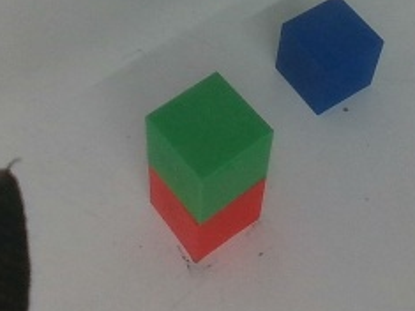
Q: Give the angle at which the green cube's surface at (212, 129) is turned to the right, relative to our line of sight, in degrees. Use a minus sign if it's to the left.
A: 1
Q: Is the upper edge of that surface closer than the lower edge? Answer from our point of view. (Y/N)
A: N
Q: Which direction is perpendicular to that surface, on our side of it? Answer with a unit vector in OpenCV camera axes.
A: [0.01, -0.47, -0.88]
